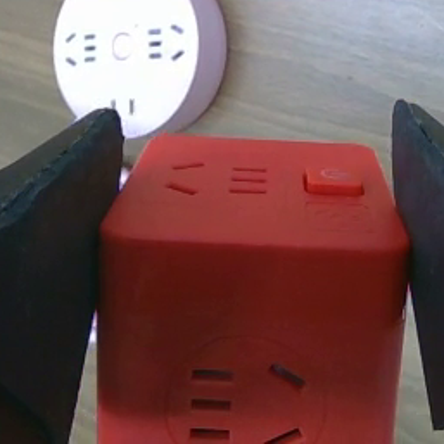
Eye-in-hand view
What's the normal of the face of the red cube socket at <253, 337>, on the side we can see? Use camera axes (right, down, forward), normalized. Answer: (-0.08, 0.35, -0.93)
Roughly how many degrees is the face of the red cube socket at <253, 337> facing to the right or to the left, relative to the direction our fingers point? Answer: 0°
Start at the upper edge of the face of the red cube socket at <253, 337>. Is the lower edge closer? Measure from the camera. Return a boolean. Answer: false
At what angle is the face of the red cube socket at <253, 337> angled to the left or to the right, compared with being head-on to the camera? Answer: to the left by 2°
